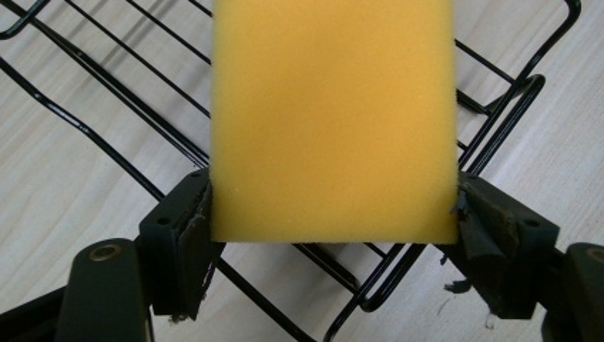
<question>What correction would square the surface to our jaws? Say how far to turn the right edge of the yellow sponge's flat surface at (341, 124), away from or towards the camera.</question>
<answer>turn it 1 deg away from the camera</answer>
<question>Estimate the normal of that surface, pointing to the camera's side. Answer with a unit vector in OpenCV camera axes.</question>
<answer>(-0.02, -0.03, -1.00)</answer>
